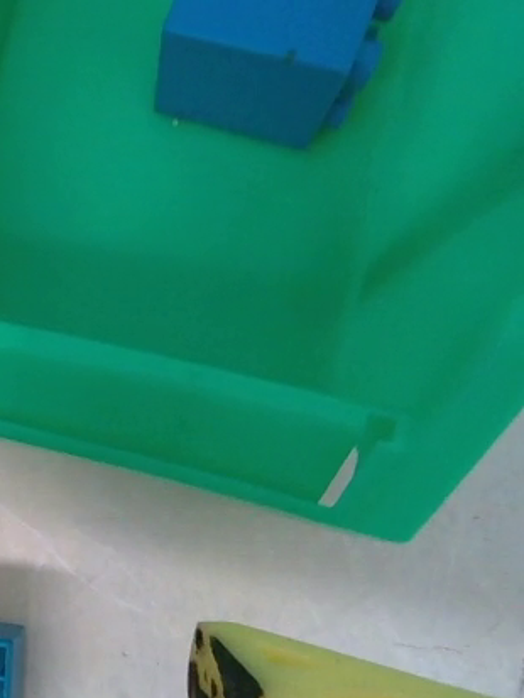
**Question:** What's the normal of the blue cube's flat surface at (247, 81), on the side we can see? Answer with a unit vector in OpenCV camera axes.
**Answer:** [-0.28, 0.92, -0.27]

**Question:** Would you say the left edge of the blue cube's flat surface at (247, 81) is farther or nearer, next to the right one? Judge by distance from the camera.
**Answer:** farther

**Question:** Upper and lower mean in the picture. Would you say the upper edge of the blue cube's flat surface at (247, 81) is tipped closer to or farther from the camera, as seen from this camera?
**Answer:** closer

